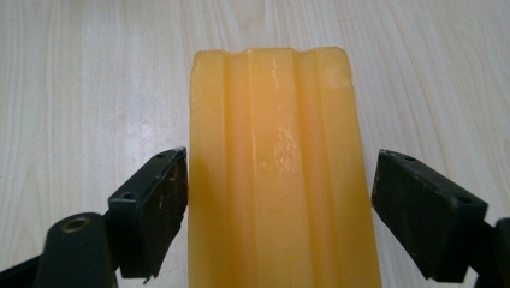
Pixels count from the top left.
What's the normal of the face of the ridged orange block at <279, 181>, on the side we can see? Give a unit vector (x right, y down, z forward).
[0.00, -0.22, -0.98]
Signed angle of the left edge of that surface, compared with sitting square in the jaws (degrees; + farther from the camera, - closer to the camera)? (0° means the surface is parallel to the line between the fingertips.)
0
